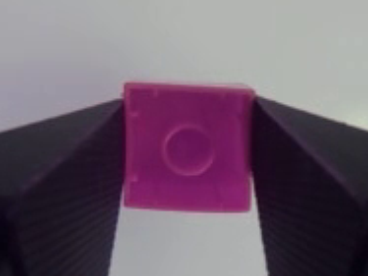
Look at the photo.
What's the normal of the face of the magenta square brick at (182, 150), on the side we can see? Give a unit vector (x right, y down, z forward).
(-0.02, 0.30, -0.95)
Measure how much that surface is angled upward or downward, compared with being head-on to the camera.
19 degrees down
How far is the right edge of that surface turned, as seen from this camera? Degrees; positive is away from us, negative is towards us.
-1
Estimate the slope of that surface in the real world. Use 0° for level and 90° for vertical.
16 degrees
